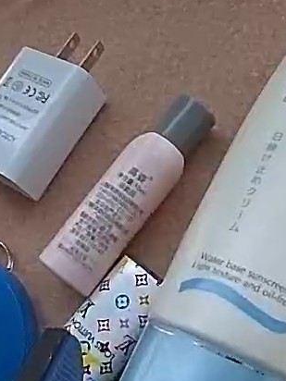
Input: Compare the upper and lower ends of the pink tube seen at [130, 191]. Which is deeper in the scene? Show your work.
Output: Ends: upper [201, 102]; lower [62, 280]
Axis, lower to upper (right, down, forward): (0.60, -0.77, 0.23)
Result: Upper.
